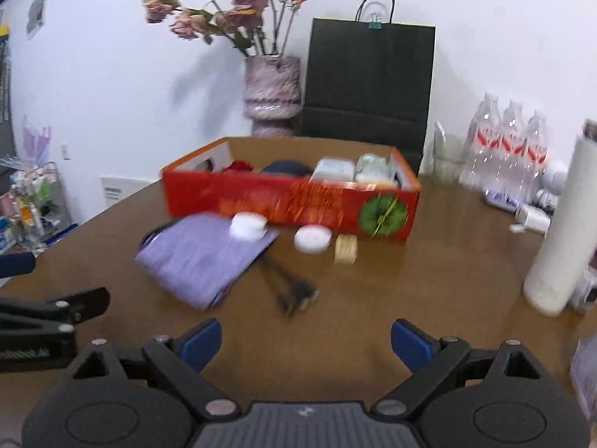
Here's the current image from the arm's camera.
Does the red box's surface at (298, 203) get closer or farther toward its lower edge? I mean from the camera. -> farther
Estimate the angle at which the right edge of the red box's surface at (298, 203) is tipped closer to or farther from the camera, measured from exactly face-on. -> closer to the camera by 11 degrees
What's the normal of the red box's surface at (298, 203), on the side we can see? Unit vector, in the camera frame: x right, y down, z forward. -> [-0.17, 0.50, -0.85]
